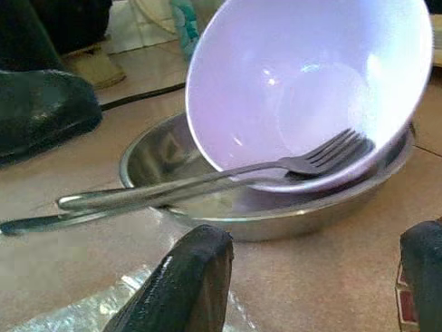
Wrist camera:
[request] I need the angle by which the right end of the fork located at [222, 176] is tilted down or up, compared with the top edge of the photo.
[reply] 11° up
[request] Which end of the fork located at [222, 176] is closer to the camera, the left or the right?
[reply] left
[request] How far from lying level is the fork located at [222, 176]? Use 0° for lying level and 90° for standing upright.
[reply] 13°
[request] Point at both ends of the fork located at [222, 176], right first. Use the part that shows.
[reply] [367, 149] and [58, 207]
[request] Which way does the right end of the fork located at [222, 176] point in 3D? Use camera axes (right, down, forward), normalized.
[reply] [0.91, -0.17, 0.38]
